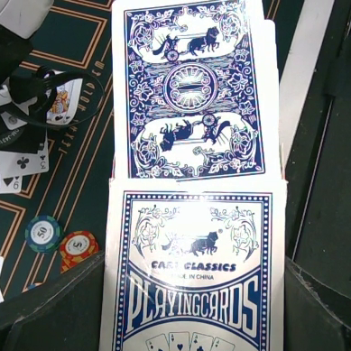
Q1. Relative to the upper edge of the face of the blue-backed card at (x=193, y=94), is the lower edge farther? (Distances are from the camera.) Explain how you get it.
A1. Normal (right, down, forward): x=-0.19, y=-0.31, z=-0.93
Result: No.

